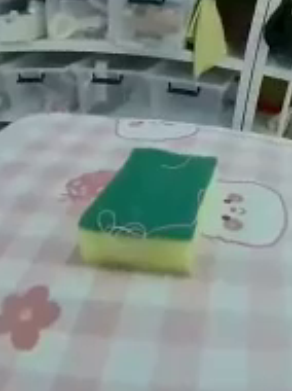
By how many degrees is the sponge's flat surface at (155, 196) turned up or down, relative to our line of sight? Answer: Up by 57°.
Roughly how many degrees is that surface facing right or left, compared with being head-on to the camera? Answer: Left by 5°.
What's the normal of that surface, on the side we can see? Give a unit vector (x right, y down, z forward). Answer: [-0.06, -0.84, -0.54]
